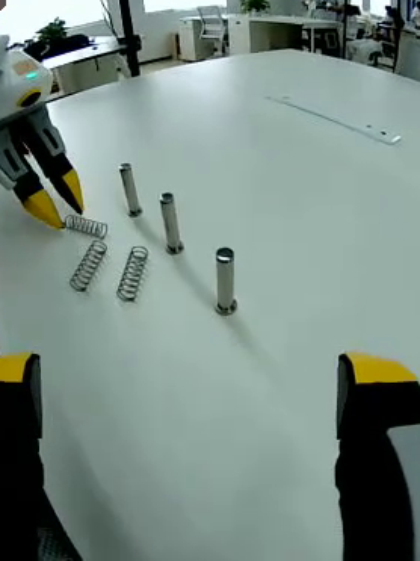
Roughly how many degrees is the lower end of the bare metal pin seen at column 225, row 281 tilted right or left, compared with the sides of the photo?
Right by 1°

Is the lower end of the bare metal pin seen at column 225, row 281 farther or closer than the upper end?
Farther

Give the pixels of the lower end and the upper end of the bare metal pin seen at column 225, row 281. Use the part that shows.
column 226, row 315 and column 224, row 247

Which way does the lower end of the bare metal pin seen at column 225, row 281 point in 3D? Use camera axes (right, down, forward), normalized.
[0.05, 0.65, 0.76]

